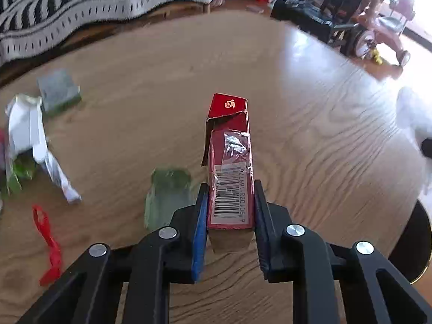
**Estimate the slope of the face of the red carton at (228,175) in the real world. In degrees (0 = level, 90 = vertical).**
7°

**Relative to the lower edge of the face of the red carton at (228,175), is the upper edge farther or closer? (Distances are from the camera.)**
farther

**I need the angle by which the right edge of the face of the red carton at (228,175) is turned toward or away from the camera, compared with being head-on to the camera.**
4° toward the camera

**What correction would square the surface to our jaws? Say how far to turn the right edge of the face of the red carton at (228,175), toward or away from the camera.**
turn it 4° away from the camera

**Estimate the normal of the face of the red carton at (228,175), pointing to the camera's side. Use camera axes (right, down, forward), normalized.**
[-0.10, -0.58, -0.81]

